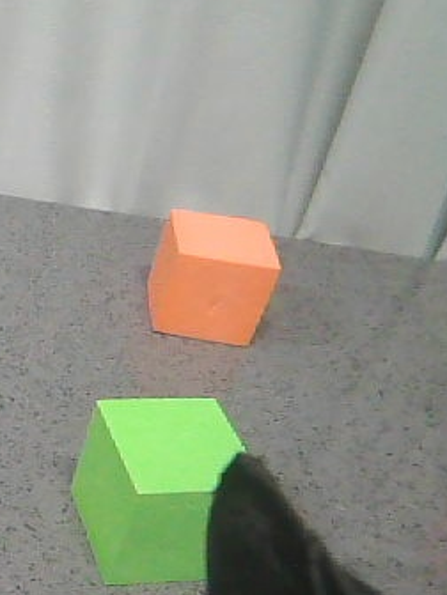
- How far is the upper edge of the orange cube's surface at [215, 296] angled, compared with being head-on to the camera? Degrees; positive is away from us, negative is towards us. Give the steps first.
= Normal (right, down, forward): (0.09, 0.56, -0.83)
Result: -34
